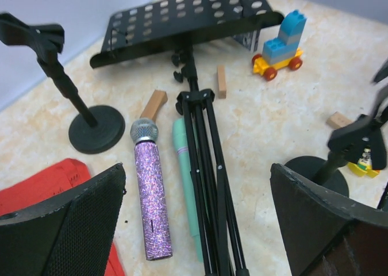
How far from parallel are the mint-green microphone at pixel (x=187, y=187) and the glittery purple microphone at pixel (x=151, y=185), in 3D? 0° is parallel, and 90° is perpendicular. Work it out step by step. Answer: Ends: upper (x=176, y=118); lower (x=200, y=262)
Axis, lower to upper (right, down, forward): (-0.17, -0.87, 0.46)
Other ends: upper (x=142, y=118); lower (x=161, y=259)
Other axis, lower to upper: (-0.21, -0.85, 0.48)
Result: 3°
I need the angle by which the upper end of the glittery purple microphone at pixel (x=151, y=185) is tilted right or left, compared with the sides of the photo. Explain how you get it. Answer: Ends: upper (x=142, y=118); lower (x=161, y=259)
Result: left by 8°
